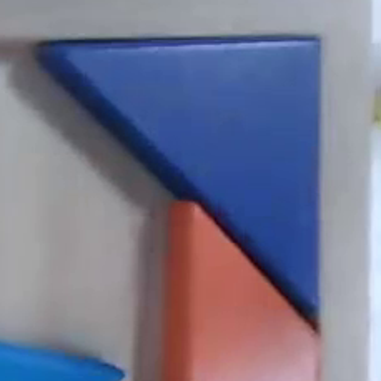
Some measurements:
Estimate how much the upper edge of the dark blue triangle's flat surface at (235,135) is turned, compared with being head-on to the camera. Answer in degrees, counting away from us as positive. 0
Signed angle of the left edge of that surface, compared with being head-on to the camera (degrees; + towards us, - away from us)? 28
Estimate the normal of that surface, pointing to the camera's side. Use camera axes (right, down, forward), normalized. (0.43, 0.07, -0.90)
